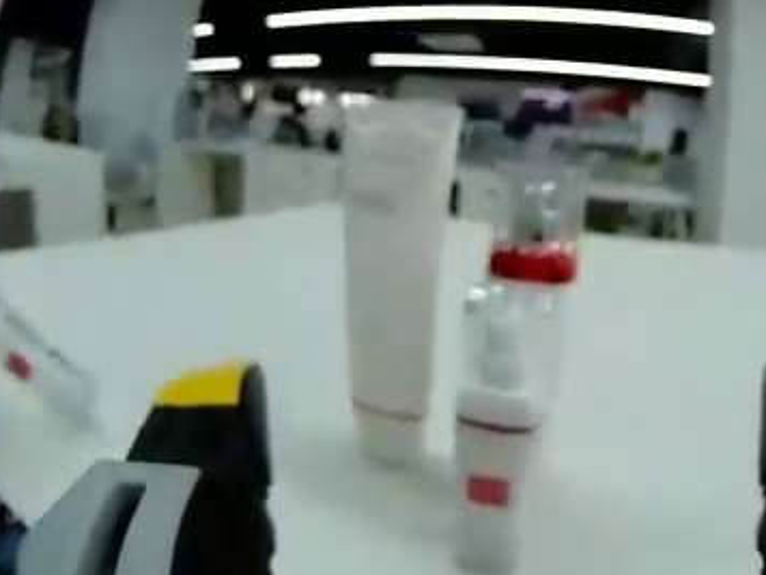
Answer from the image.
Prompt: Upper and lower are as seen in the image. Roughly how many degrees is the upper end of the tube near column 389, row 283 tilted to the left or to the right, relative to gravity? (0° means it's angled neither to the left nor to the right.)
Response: 0°

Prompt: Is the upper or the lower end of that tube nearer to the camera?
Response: upper

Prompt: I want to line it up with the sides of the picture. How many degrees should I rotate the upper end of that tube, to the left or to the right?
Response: turn it left by 2°

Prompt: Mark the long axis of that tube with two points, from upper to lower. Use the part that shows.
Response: column 401, row 101 and column 391, row 464

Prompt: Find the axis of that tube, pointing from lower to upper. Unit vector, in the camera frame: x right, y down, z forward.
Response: (0.04, -0.96, -0.27)

